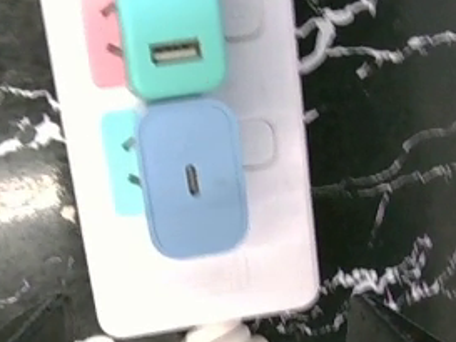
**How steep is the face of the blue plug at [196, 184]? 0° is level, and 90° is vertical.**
2 degrees

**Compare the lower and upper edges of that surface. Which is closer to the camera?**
the upper edge

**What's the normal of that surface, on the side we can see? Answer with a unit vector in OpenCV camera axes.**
(0.13, 0.18, -0.97)

